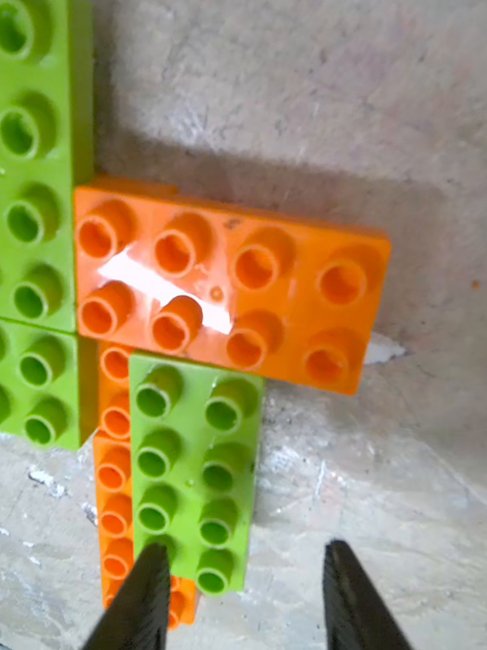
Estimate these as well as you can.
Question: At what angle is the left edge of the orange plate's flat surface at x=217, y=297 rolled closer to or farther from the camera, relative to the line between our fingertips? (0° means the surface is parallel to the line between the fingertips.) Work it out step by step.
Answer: Normal (right, down, forward): [-0.20, 0.37, -0.91]
Line between the fingertips: [1.00, 0.01, 0.00]
Result: 11° farther

